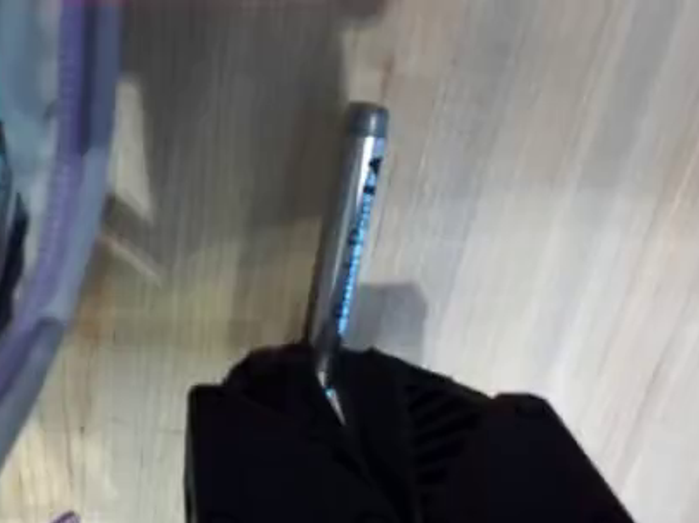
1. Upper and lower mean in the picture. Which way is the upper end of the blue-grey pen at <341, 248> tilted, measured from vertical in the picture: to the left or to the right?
To the right
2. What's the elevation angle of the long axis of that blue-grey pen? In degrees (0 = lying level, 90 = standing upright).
0°
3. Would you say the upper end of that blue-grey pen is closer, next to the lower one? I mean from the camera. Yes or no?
Yes
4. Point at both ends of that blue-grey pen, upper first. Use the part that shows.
<372, 104> and <313, 383>
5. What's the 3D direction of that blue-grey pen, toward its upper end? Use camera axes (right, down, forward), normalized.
(0.19, -0.96, -0.20)
